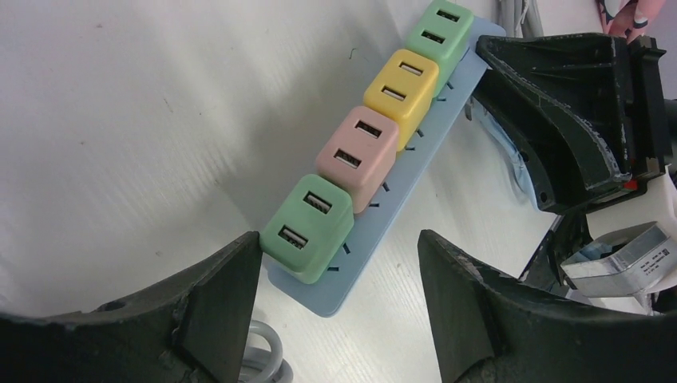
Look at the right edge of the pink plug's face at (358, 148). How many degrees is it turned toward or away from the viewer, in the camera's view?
3 degrees away from the viewer.

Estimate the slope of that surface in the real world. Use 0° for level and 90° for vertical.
44 degrees.

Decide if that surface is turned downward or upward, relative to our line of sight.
Upward.

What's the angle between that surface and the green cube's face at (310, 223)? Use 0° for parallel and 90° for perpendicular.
1 degree.

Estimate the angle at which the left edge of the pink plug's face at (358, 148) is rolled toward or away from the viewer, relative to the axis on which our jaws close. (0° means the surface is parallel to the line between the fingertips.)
1 degree toward the viewer.

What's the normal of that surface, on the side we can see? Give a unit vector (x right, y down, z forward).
[0.00, -0.34, -0.94]

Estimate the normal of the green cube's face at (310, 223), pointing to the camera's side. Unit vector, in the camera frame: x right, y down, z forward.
[0.02, -0.36, -0.93]

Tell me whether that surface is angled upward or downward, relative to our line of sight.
Upward.

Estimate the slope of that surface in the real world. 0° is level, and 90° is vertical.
43 degrees.

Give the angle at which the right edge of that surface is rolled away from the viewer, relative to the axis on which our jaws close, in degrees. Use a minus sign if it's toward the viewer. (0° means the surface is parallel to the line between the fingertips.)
2

